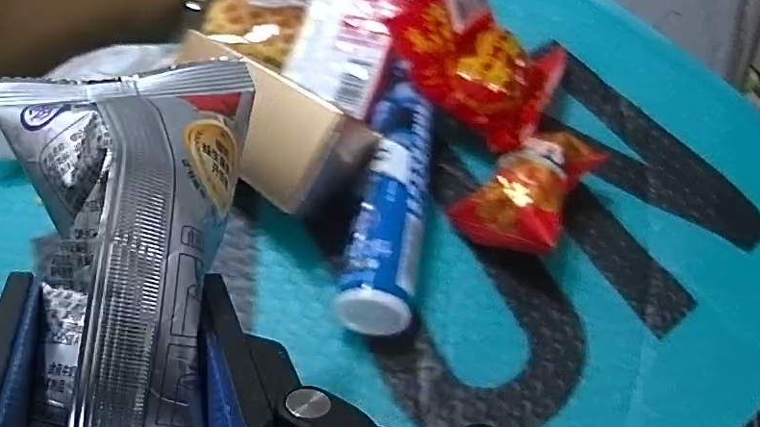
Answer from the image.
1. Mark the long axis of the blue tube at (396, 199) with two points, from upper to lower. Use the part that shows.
(412, 58) and (368, 338)
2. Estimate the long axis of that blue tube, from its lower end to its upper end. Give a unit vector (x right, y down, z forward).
[0.14, -0.79, 0.60]
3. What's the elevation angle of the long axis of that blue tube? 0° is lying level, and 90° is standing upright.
1 degree.
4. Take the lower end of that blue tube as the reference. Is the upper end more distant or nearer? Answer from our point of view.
More distant.
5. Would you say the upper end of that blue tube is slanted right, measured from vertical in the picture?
Yes.
